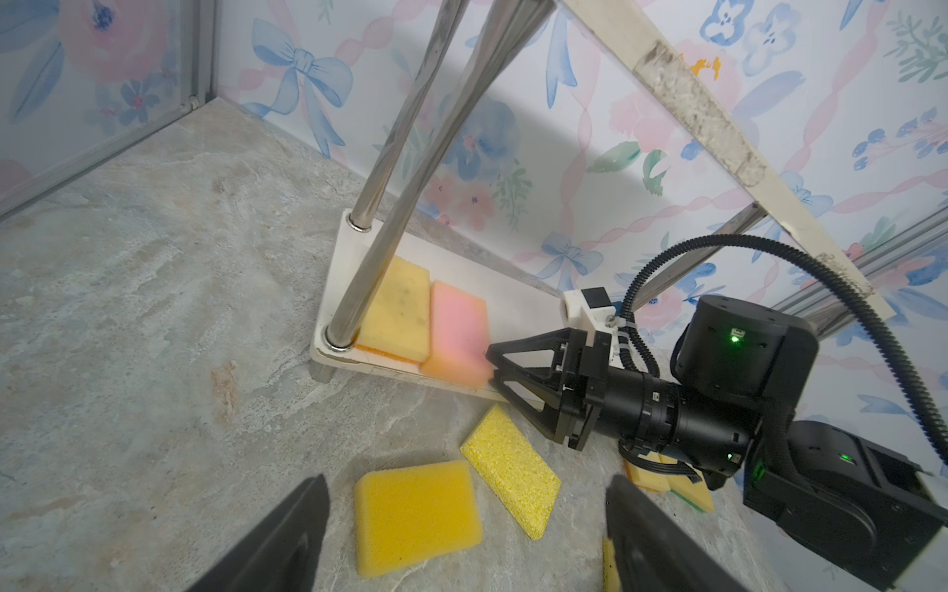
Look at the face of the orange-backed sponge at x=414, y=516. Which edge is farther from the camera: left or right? Right.
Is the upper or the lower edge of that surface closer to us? Lower.
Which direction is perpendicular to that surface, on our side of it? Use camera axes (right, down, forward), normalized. x=0.55, y=-0.57, z=-0.62
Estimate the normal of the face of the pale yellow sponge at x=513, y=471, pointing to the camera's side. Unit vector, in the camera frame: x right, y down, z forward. x=0.54, y=-0.60, z=-0.60
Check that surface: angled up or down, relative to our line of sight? Up.
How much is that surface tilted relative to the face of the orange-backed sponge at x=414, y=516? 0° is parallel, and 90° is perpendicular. 2°.
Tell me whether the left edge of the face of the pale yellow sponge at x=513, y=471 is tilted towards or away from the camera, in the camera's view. Towards.
